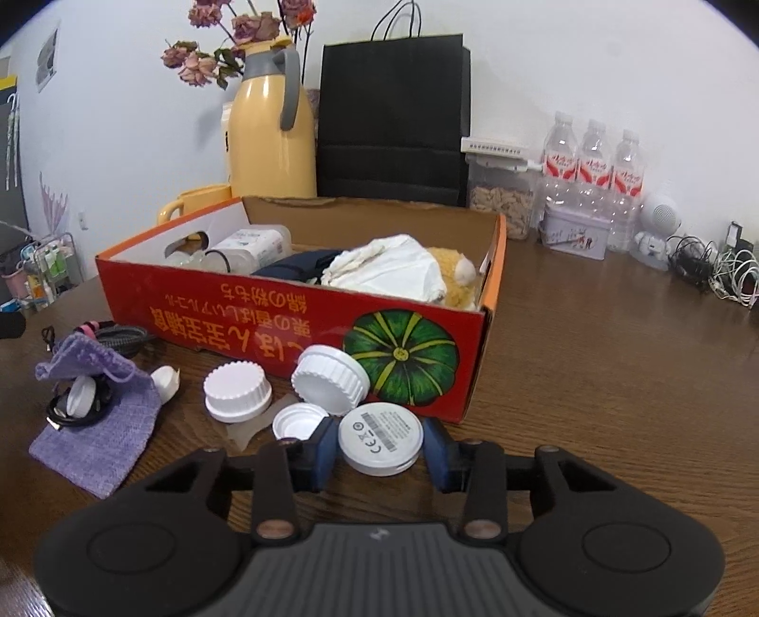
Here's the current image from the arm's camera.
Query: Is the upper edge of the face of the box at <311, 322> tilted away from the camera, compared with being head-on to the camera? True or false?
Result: false
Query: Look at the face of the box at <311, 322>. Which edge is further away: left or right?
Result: the left edge
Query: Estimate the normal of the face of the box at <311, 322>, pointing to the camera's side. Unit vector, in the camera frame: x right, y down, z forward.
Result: x=-0.34, y=0.47, z=-0.82
